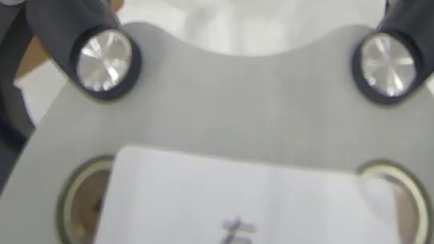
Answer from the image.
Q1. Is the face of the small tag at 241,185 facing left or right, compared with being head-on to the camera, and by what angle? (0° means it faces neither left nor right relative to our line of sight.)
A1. 0 deg

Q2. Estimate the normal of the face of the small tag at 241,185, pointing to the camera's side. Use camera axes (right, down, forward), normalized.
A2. [-0.05, -0.10, -0.99]

